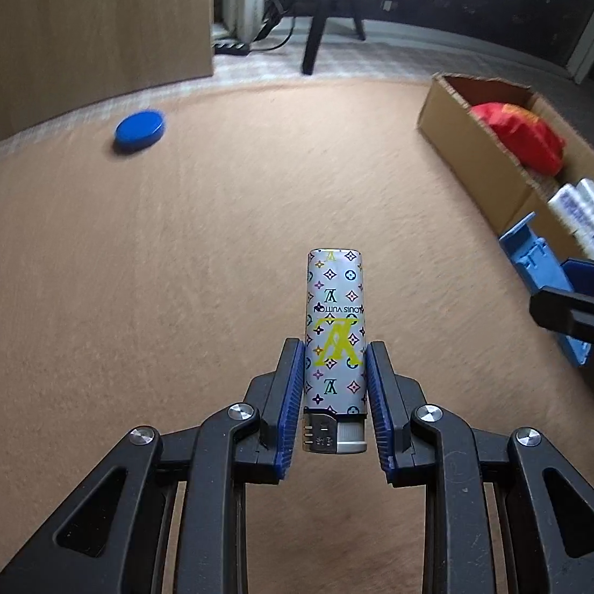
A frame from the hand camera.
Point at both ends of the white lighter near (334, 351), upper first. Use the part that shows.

(334, 248) and (334, 454)

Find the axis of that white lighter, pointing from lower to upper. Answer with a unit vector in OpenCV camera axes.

(0.04, -0.93, 0.36)

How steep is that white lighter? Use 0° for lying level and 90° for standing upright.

5°.

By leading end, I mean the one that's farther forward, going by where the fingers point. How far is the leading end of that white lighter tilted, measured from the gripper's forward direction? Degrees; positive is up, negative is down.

47

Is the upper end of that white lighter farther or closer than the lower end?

Farther.

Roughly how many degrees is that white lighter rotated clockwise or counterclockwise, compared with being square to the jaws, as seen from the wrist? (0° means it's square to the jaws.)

0°.

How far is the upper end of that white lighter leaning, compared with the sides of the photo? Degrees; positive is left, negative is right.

0

